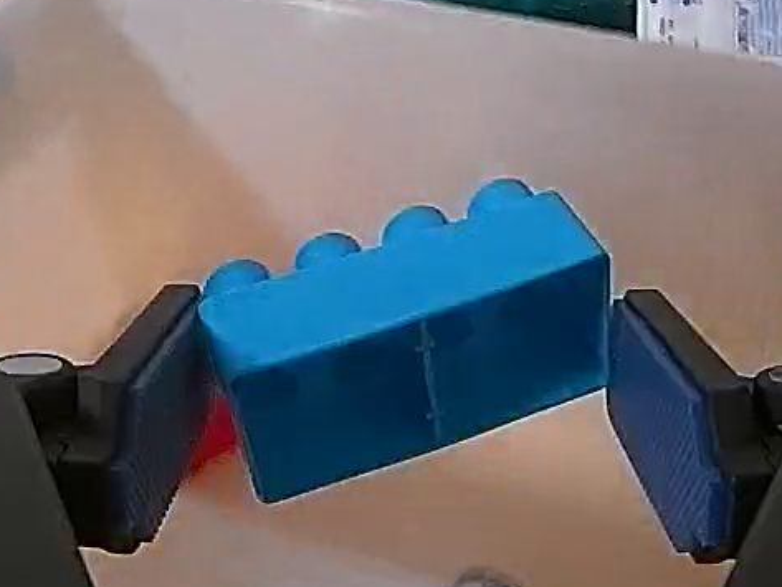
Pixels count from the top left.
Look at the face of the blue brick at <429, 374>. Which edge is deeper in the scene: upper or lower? lower
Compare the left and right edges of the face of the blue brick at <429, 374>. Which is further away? right
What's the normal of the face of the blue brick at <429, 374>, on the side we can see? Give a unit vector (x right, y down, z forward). [0.32, 0.45, -0.83]
